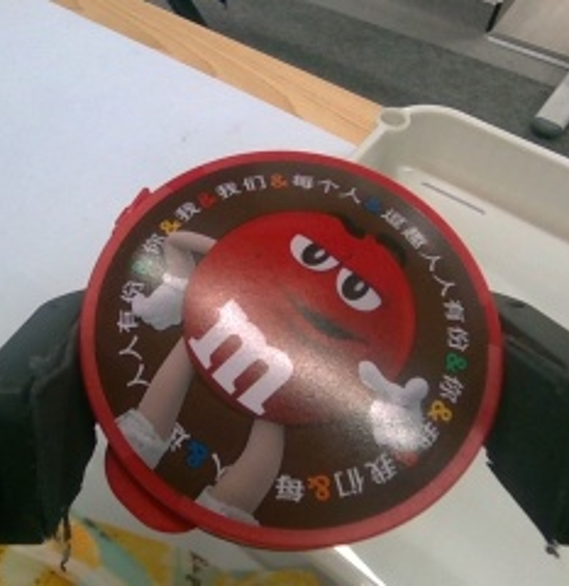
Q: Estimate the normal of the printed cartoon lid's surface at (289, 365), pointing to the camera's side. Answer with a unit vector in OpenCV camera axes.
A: x=0.11, y=-0.36, z=-0.93
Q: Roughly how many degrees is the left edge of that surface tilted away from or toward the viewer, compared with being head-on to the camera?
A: 7 deg toward.
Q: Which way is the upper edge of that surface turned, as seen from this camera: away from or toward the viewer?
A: Away.
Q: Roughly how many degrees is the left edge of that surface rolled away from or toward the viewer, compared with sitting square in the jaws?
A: 1 deg toward.
